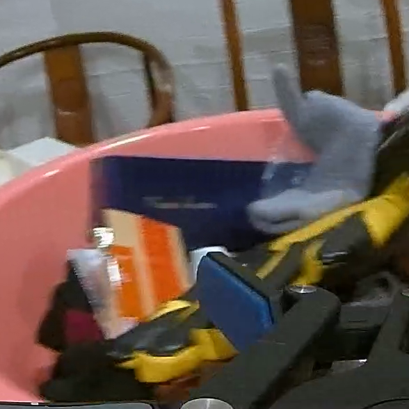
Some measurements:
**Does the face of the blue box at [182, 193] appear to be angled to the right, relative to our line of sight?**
Yes.

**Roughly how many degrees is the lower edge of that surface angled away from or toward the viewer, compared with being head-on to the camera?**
4 degrees toward.

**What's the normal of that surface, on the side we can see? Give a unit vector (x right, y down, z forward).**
[0.42, -0.04, -0.91]

